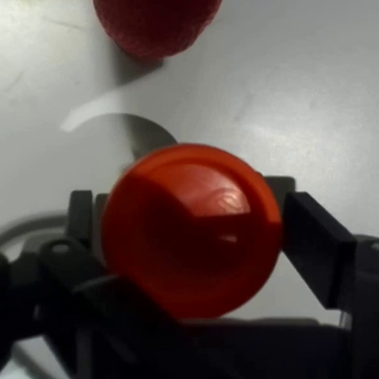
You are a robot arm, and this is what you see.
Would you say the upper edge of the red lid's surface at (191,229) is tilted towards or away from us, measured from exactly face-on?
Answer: towards us
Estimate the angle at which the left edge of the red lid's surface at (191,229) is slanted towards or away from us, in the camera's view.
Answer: towards us by 5 degrees
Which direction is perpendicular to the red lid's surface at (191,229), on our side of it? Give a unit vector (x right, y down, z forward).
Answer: (0.09, 0.15, -0.98)
